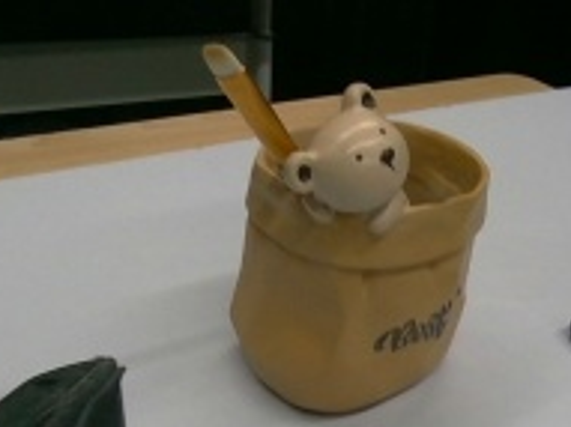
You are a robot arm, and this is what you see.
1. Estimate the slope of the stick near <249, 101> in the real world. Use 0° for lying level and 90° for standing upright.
49 degrees
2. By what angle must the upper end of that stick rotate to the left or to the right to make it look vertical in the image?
turn it 35 degrees to the right
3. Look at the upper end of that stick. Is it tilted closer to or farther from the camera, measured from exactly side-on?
closer to the camera
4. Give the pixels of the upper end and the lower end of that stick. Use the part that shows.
<208, 43> and <287, 156>
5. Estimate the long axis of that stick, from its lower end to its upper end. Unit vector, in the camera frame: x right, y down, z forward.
[-0.36, -0.43, -0.83]
